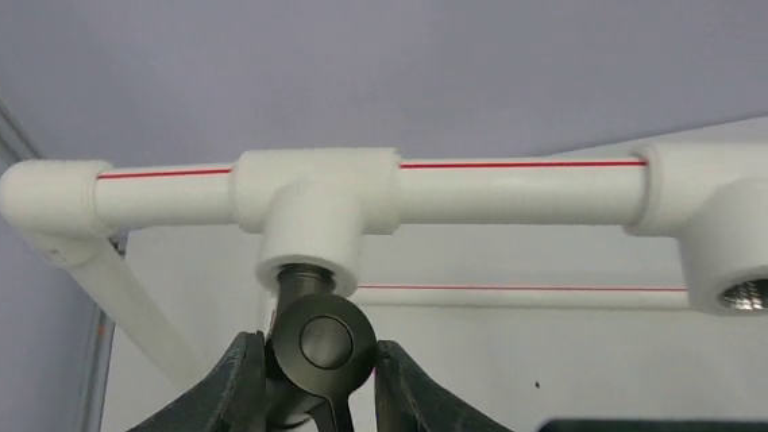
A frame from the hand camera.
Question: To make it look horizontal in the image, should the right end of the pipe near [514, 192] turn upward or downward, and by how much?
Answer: 0°

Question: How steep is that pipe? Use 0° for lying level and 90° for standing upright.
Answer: 2°

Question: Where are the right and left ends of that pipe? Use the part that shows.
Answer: [646, 192] and [398, 193]

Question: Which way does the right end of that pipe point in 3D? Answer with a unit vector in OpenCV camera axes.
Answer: [1.00, 0.00, -0.07]

